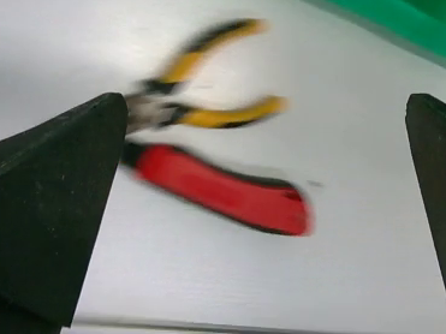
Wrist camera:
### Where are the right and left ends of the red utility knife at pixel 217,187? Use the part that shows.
312,222 and 122,151

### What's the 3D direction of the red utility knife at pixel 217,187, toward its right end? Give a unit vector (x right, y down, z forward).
(0.85, 0.34, 0.40)

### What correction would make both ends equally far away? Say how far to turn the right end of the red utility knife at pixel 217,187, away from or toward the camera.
Turn it 25 degrees toward the camera

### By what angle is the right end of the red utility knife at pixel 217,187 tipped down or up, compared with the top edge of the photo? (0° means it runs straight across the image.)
20 degrees down

